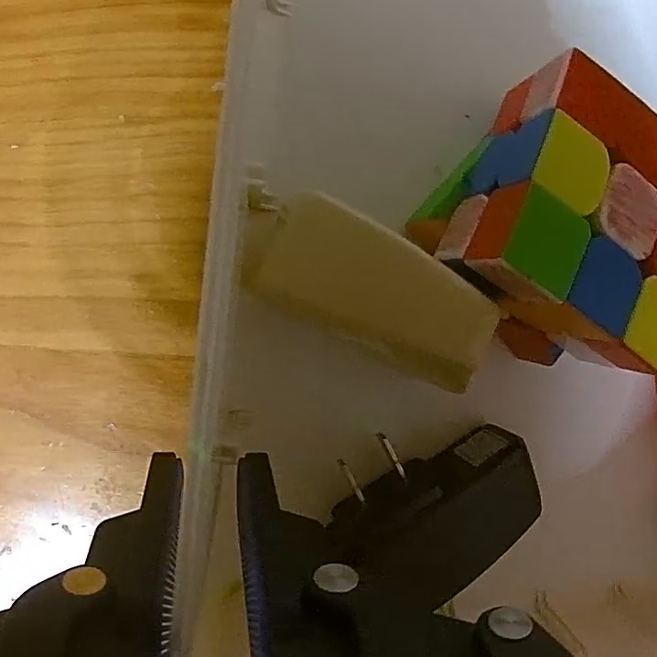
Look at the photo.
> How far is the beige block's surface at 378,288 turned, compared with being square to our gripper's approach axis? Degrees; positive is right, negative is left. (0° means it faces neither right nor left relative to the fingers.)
-7
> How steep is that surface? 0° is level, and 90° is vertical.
7 deg.
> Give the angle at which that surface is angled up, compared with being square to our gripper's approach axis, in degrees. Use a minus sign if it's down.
8
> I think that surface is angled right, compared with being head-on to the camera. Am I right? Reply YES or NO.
YES
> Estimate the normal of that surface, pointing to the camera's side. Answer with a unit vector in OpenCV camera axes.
(0.11, 0.13, -0.98)
